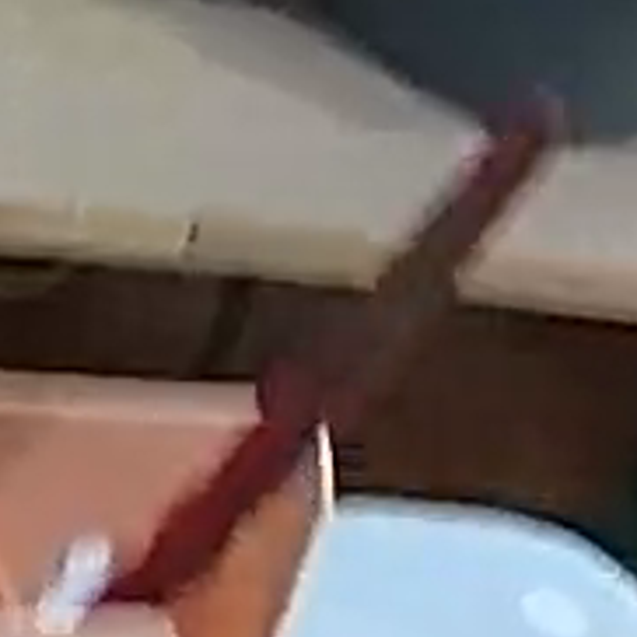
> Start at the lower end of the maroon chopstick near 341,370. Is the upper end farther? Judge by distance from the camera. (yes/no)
no
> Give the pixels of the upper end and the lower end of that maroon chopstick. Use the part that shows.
553,111 and 116,621
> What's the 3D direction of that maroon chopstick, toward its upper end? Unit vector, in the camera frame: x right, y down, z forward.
[0.66, -0.73, -0.18]
